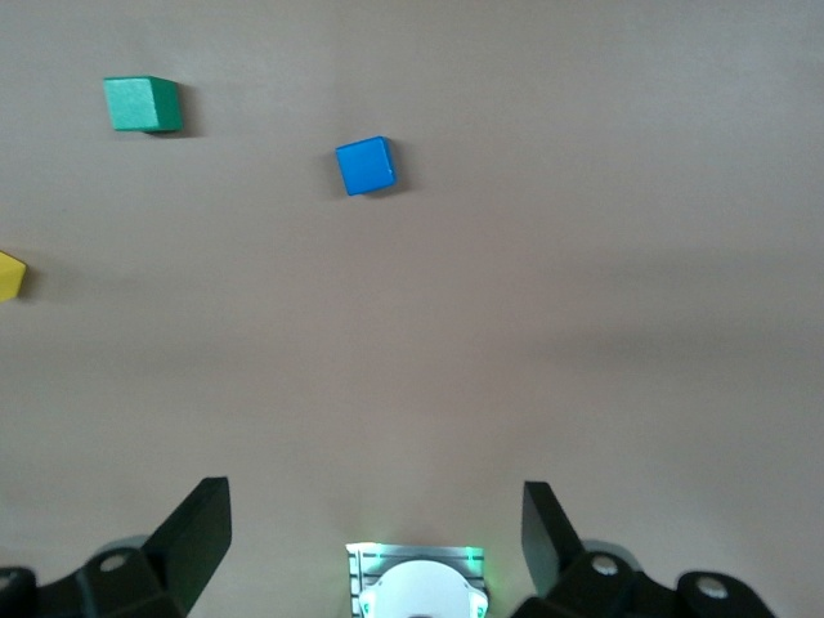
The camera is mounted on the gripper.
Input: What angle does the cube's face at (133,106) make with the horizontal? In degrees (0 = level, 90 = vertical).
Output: 2°
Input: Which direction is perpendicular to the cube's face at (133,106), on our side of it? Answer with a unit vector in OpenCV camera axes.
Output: [-0.03, 0.33, -0.94]
